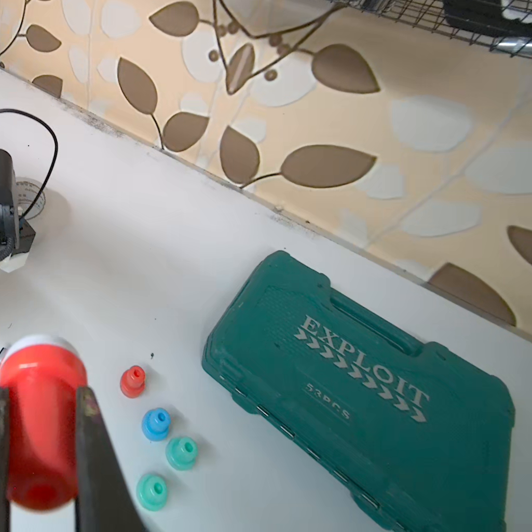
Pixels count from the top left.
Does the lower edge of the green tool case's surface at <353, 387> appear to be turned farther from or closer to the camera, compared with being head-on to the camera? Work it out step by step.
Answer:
Normal (right, down, forward): (0.42, -0.58, -0.70)
Result: closer
